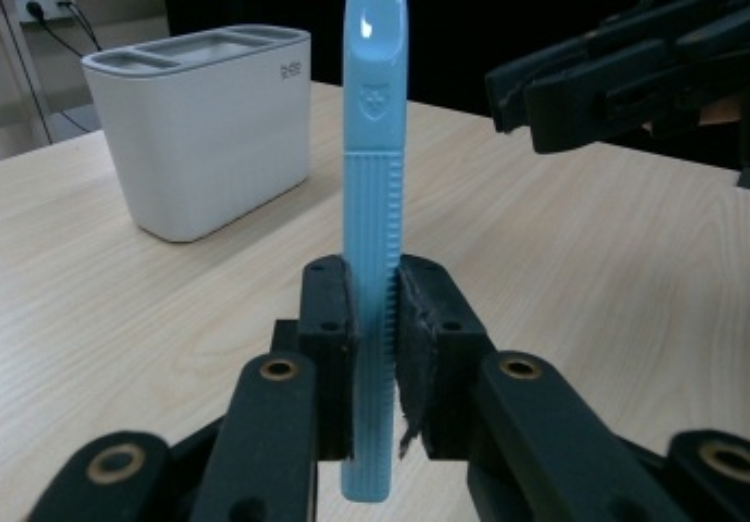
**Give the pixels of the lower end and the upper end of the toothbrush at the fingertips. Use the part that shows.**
375,502 and 372,0

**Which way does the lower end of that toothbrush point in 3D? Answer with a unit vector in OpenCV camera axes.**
[0.00, 0.95, 0.32]

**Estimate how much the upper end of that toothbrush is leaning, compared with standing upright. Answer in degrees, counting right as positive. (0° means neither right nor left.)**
-4

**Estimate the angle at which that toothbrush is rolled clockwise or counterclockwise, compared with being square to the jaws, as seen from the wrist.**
2 degrees counterclockwise

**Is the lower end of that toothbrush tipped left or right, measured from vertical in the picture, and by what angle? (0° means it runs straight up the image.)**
0 degrees

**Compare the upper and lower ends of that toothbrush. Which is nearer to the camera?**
upper

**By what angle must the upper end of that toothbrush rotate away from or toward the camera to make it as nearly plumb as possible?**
turn it 16 degrees toward the camera

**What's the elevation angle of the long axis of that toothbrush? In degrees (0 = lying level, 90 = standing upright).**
73 degrees

